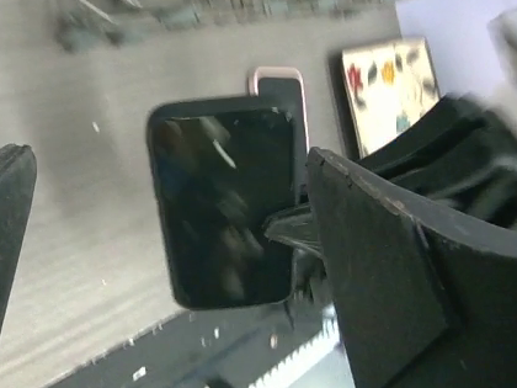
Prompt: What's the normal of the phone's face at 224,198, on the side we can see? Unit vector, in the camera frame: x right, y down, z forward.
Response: x=0.13, y=0.62, z=-0.78

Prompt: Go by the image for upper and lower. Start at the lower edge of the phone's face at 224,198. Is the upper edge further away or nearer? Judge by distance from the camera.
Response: nearer

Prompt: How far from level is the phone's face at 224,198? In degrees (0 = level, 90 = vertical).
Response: 47 degrees

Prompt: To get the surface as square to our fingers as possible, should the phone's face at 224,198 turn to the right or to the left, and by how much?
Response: turn it 1 degree right

